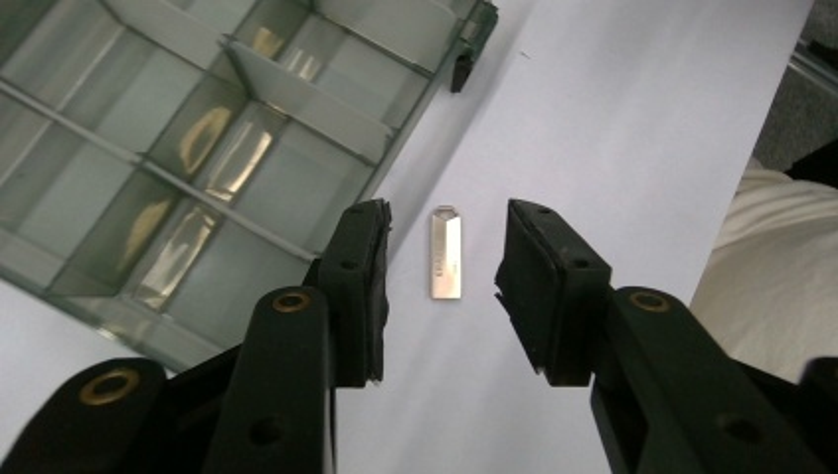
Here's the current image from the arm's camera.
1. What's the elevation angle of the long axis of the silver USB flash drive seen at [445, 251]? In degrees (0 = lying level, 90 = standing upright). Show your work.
Ends: upper [445, 206]; lower [445, 297]
Axis, lower to upper (right, down, forward): (0.01, -0.99, 0.13)
Up: (0.13, -0.14, -0.98)
Result: 1°.
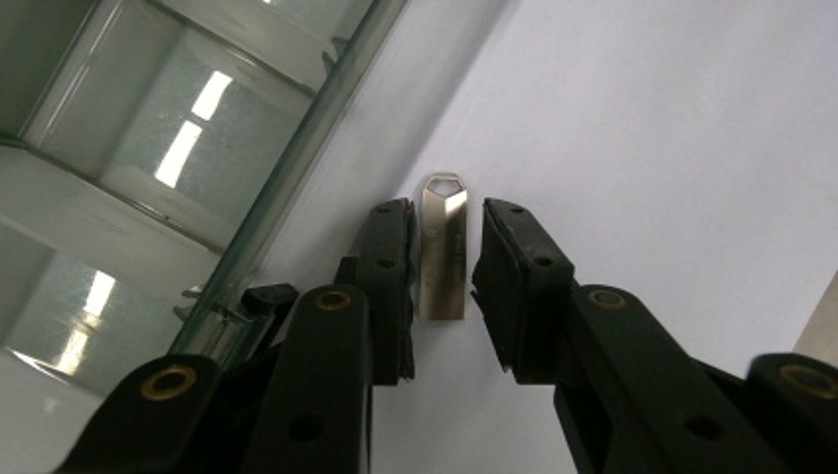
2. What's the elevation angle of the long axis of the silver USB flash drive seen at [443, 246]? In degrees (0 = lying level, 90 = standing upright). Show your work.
Ends: lower [441, 319]; upper [444, 174]
Axis, upper to lower (right, down, forward): (-0.02, 1.00, 0.06)
Up: (0.11, 0.06, -0.99)
Result: 0°.
